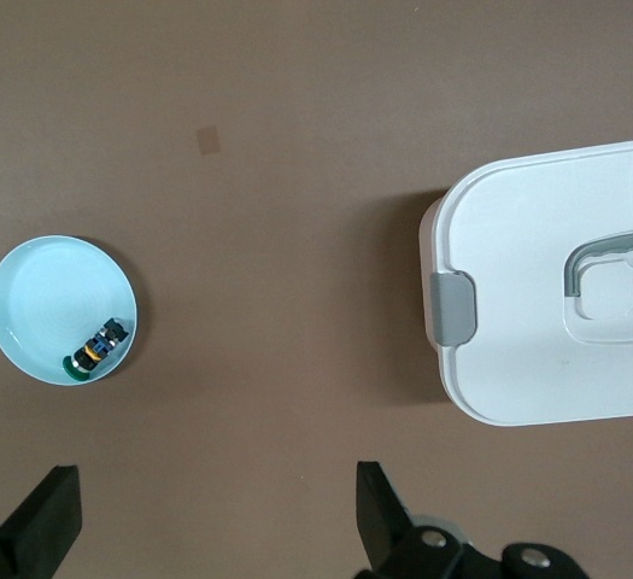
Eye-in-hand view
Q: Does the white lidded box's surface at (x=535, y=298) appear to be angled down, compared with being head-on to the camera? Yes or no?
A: Yes
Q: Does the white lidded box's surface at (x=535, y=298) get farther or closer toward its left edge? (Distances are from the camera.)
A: Closer
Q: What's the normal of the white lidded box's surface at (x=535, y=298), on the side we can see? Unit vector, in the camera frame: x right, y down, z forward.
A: (0.09, 0.16, -0.98)
